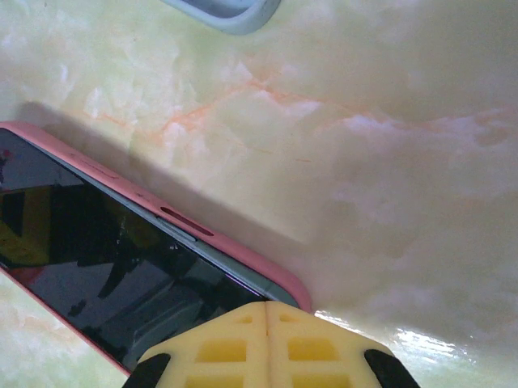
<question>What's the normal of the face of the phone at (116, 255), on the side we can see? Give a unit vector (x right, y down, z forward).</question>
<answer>(-0.36, 0.17, -0.92)</answer>
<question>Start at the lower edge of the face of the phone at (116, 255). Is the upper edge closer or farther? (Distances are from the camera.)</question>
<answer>Closer</answer>
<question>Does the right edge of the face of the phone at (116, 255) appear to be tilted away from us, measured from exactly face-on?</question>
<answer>No</answer>
